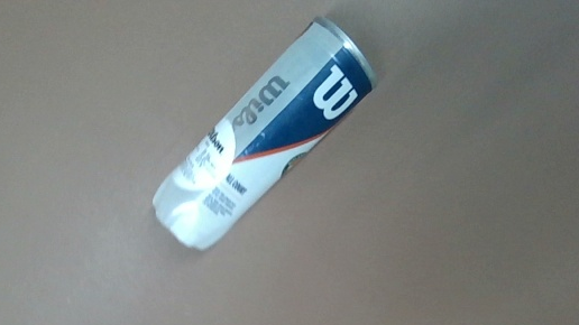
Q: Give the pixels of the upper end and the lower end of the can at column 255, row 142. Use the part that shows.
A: column 350, row 39 and column 172, row 233
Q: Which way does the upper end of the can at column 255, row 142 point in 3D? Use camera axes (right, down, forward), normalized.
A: x=0.70, y=-0.71, z=-0.02
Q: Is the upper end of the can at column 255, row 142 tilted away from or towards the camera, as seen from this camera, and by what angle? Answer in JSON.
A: {"direction": "towards", "degrees": 3}
